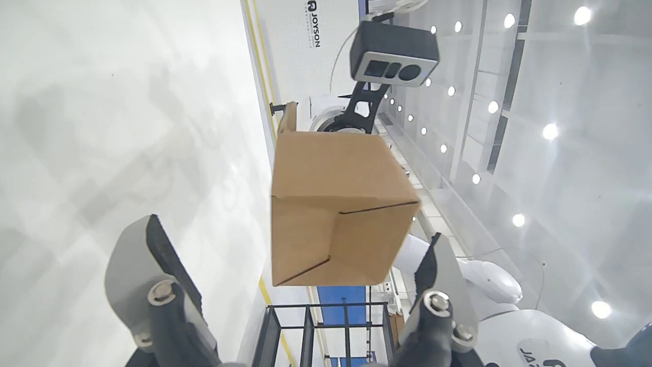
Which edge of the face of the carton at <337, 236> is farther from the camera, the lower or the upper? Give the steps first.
Normal (right, down, forward): (0.05, 0.52, -0.85)
Result: lower
